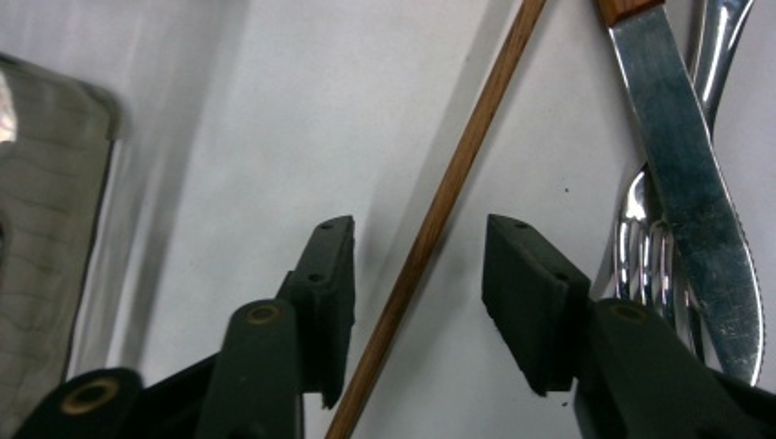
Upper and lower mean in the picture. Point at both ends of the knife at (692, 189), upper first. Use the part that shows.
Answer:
(635, 14) and (756, 383)
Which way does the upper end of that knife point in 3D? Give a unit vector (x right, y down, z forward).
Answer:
[-0.32, -0.95, -0.02]
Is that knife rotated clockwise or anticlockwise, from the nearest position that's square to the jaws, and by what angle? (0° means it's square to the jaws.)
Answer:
19° anticlockwise.
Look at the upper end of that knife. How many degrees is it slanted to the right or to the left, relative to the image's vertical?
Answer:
18° left.
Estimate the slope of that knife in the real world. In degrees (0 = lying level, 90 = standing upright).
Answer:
1°.
